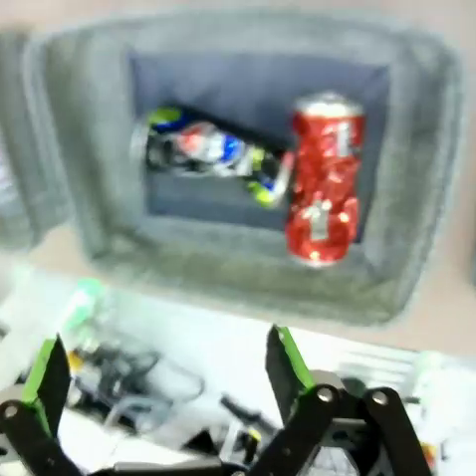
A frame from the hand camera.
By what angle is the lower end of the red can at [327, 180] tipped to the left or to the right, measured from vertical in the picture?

to the left by 5 degrees

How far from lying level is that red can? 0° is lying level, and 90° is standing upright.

2 degrees

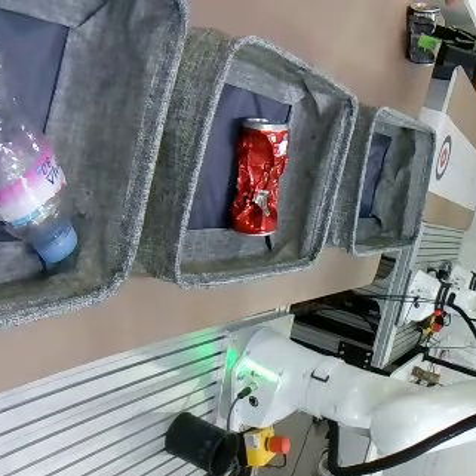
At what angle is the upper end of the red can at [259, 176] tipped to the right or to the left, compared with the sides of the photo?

to the right by 7 degrees

